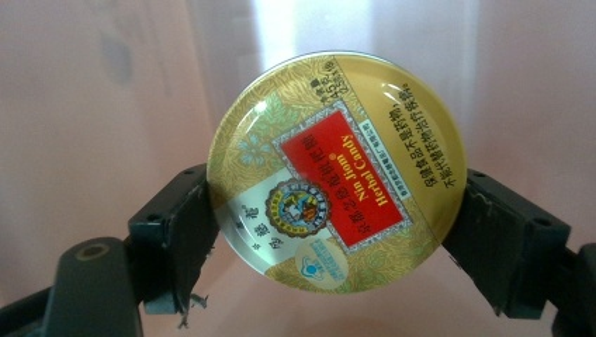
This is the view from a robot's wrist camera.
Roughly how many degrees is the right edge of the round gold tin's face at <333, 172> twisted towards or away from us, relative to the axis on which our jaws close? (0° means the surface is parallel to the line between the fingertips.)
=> 3° towards
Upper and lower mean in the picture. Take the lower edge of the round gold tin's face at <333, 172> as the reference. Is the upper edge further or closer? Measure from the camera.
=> closer
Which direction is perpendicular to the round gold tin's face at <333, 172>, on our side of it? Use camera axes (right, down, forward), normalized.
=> [-0.05, 0.28, -0.96]
